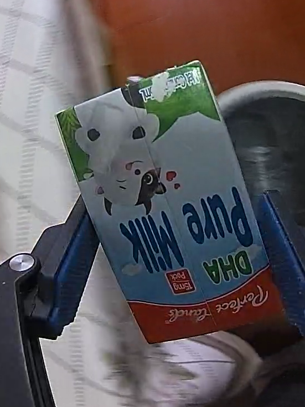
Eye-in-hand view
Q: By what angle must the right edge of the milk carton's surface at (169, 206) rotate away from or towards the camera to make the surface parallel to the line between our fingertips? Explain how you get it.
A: Normal (right, down, forward): [-0.14, 0.28, -0.95]
Line between the fingertips: [1.00, 0.01, -0.08]
Result: Turn it 4° away from the camera.
